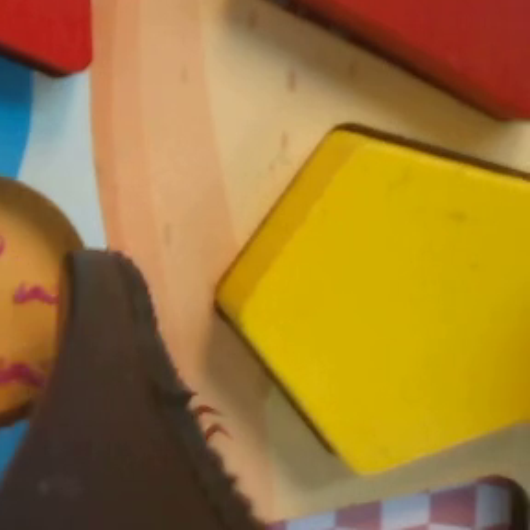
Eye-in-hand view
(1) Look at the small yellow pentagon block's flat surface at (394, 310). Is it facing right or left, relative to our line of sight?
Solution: right
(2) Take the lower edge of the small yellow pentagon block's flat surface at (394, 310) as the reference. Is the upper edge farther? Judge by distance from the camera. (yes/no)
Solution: no
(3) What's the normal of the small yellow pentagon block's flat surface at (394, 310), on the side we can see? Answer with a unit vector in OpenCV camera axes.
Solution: (0.22, 0.26, -0.94)
